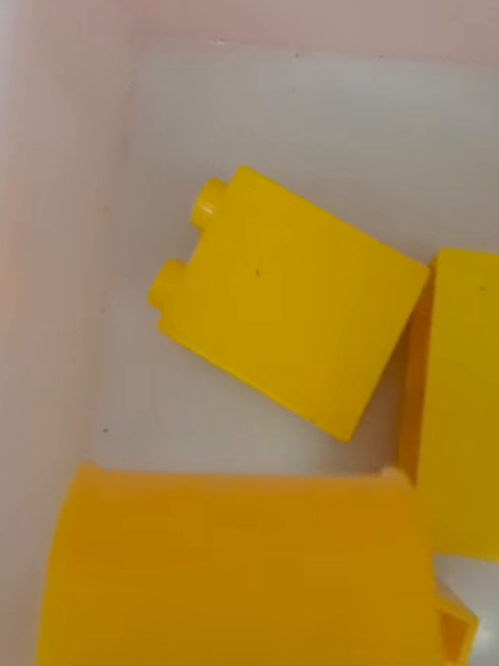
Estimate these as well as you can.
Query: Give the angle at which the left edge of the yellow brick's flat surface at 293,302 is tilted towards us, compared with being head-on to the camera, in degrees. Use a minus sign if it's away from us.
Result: -3
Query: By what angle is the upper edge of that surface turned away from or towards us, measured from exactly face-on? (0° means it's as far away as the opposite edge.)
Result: away by 3 degrees
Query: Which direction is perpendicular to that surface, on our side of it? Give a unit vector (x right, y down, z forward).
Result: (-0.09, -0.03, -1.00)
